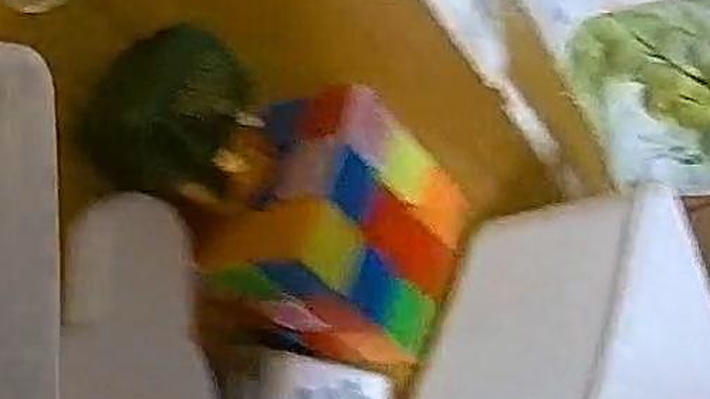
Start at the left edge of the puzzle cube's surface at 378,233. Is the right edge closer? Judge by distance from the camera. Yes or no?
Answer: no
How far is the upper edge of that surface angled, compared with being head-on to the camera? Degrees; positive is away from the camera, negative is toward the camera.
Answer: 6
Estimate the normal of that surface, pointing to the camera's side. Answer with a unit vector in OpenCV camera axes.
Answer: (0.76, -0.09, -0.64)
